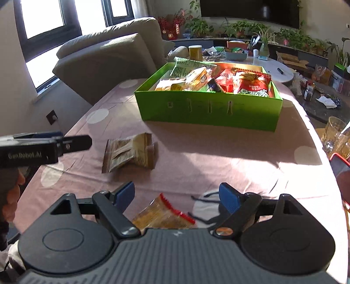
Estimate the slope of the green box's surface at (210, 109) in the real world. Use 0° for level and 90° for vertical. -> 89°.
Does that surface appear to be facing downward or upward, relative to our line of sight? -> Down.
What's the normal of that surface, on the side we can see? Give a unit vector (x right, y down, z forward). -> x=-0.29, y=0.66, z=-0.70
